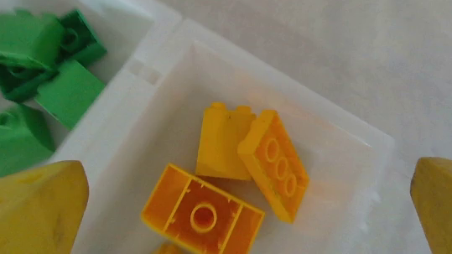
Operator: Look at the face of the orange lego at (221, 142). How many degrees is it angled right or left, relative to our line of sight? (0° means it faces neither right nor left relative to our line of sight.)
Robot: 1° left
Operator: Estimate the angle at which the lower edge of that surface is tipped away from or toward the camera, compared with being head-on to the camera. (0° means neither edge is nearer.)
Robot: 5° toward the camera
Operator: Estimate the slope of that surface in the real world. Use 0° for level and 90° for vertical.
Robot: 2°
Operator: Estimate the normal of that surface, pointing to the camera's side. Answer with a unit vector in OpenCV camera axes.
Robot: x=0.00, y=-0.14, z=-0.99
